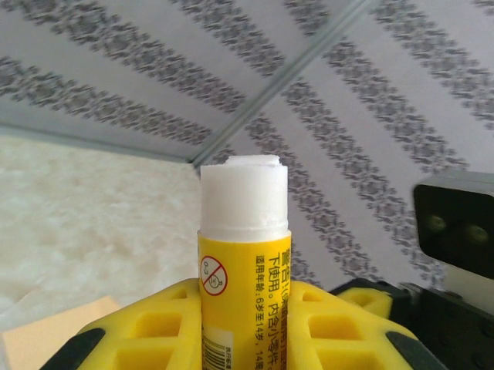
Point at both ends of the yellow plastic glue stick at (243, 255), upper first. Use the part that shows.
(243, 156) and (243, 369)
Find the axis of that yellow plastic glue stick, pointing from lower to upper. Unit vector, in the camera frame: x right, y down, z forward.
[0.00, -1.00, -0.03]
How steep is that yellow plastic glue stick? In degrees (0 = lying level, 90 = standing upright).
37 deg.
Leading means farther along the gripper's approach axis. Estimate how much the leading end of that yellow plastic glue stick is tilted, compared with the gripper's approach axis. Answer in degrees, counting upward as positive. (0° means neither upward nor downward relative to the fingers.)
66
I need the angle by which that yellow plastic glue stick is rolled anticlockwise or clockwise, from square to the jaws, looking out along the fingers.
0 deg.
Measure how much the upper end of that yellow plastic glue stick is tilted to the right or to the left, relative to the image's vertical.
0 deg.
